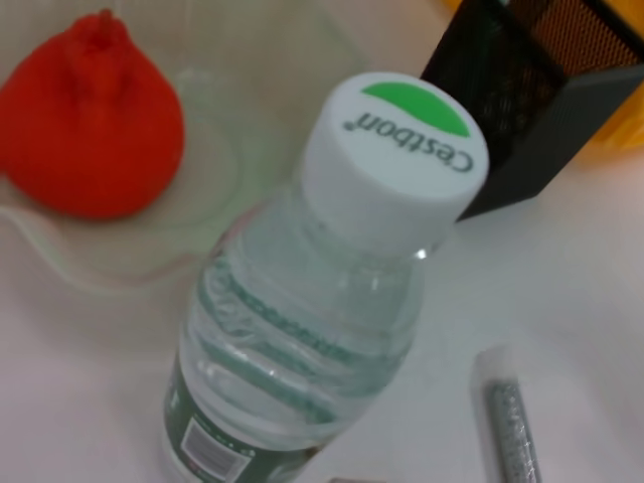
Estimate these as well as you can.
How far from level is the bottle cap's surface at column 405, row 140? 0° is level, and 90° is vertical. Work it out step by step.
Normal (right, down, forward): [0.27, -0.53, -0.80]
Up: [0.28, -0.55, -0.79]
Result: 1 deg
